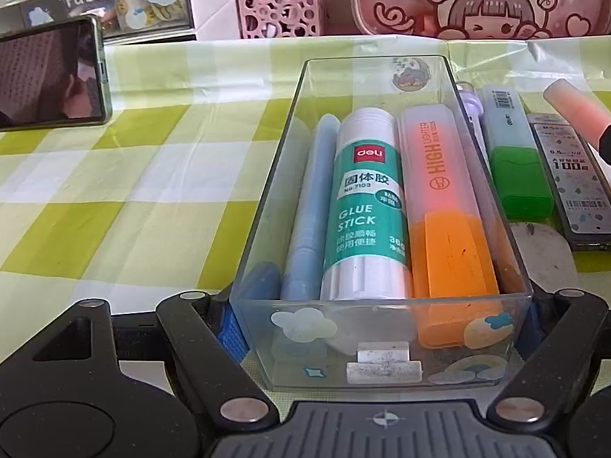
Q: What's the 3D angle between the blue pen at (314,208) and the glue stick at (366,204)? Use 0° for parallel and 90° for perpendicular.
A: 1 degree.
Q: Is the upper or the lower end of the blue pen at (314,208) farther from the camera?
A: Upper.
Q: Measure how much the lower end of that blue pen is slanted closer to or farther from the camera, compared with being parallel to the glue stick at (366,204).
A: 1 degree closer.
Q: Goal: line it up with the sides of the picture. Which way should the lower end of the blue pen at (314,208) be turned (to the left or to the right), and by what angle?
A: Turn it 10 degrees right.
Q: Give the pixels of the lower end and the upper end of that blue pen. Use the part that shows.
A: (299,302) and (331,114)
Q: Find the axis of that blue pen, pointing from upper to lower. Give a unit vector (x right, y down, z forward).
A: x=-0.12, y=0.65, z=-0.75
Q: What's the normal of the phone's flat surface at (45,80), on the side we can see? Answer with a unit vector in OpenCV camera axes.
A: x=-0.15, y=0.48, z=-0.87
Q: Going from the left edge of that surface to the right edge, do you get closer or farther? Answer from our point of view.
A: Closer.
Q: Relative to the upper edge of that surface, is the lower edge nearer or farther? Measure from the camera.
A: Farther.
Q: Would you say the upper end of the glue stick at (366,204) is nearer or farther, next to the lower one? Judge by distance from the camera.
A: Farther.
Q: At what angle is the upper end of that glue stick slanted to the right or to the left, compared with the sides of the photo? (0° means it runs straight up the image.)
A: 1 degree right.
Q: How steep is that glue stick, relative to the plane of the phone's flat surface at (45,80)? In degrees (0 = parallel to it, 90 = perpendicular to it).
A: 77 degrees.
